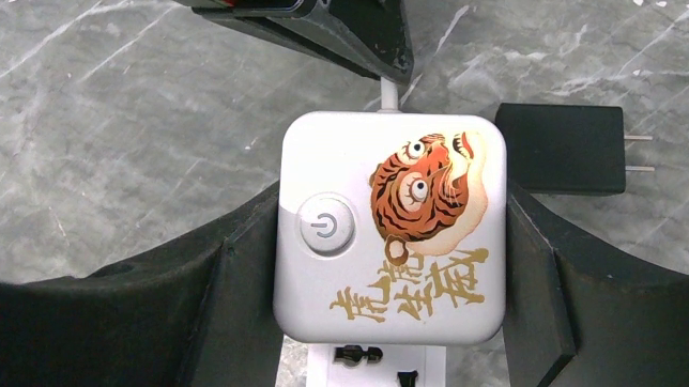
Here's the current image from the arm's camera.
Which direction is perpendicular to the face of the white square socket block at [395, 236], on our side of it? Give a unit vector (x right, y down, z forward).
(-0.15, 0.03, -0.99)
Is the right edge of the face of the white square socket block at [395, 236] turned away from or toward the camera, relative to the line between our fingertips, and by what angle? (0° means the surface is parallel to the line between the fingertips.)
1 deg away.
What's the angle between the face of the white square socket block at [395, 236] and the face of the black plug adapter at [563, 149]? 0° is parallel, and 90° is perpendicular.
6 deg.
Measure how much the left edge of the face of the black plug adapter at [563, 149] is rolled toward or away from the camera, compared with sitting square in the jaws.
3 deg away.
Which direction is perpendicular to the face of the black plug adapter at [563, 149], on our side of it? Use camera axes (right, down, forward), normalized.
(-0.21, -0.05, -0.98)
